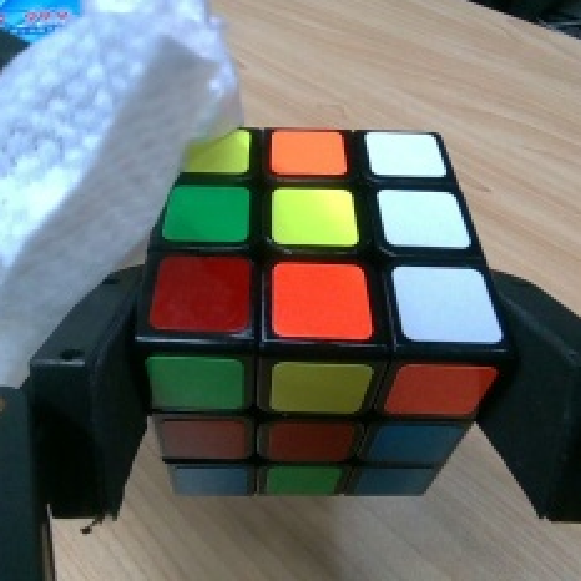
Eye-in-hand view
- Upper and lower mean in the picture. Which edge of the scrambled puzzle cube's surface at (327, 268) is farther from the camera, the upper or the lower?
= Upper.
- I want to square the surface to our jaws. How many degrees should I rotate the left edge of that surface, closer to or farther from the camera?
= 0 degrees.
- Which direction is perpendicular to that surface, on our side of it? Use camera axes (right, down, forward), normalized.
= x=0.06, y=-0.53, z=-0.85
